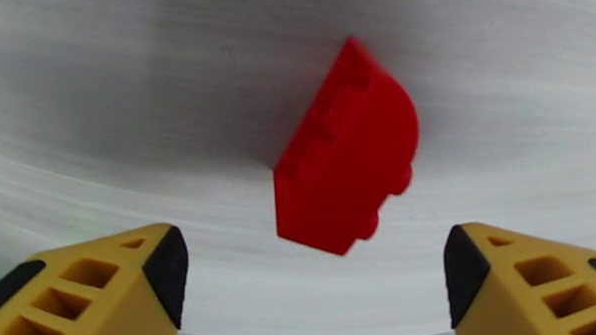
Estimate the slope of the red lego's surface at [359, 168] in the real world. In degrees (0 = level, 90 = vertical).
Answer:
4 deg.
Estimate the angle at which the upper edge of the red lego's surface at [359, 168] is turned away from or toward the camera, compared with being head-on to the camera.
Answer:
29 deg toward.
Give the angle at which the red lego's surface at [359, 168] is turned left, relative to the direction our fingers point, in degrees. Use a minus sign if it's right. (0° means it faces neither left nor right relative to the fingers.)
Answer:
-2
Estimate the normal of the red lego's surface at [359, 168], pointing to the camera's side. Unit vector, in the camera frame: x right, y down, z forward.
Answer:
x=0.03, y=0.48, z=-0.88
